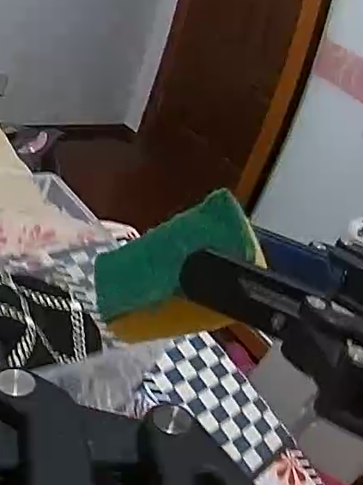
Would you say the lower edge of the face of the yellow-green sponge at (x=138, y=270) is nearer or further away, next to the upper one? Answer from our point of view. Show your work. Normal (right, down, forward): x=-0.43, y=-0.27, z=-0.86
Result: Nearer
